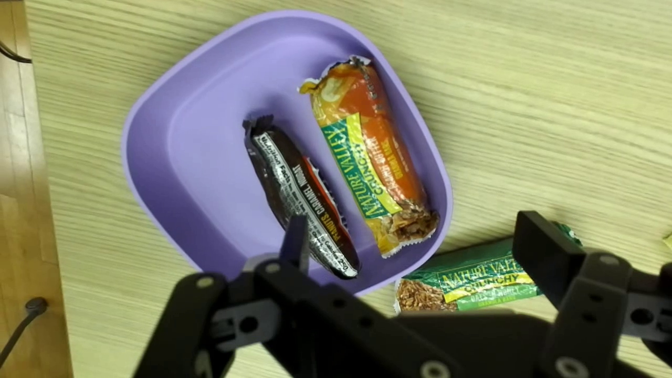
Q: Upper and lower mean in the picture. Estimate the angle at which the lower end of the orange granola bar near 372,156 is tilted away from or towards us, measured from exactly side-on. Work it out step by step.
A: Ends: lower 412,246; upper 331,65
Axis, upper to lower (right, down, forward): x=0.42, y=0.83, z=0.37
Result: 21 degrees away from us.
